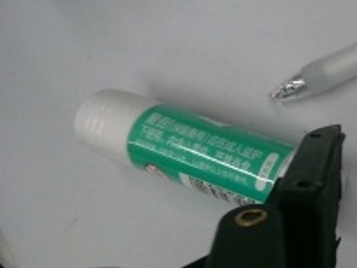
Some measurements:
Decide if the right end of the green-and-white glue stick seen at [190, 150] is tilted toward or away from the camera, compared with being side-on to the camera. Toward the camera
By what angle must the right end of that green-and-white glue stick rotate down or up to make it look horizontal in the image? Turn it 19° up
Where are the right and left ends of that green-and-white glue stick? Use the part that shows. [284, 182] and [76, 111]
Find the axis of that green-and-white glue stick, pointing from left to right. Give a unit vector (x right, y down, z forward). (0.72, 0.27, -0.64)
